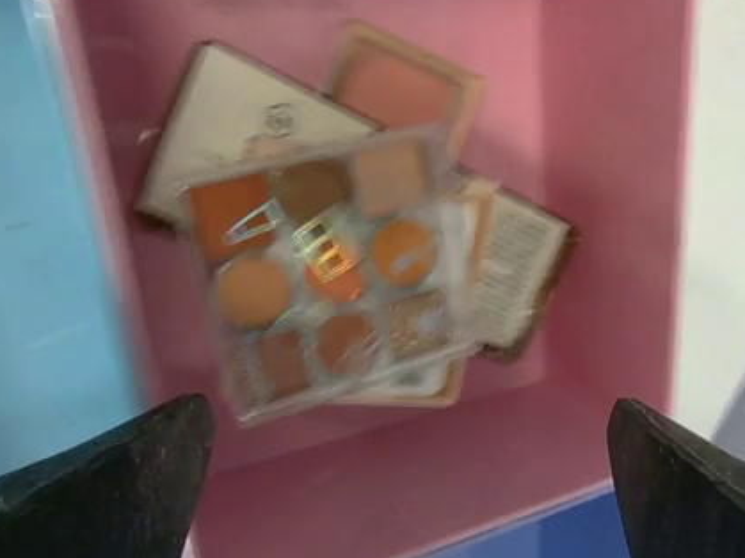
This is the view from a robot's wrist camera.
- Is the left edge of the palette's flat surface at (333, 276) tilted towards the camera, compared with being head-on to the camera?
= yes
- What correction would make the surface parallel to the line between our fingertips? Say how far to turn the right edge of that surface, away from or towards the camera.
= turn it 24° towards the camera
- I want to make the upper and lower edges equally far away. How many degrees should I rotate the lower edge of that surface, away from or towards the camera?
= turn it 15° towards the camera
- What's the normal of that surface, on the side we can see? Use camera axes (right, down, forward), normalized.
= [0.32, 0.25, -0.92]
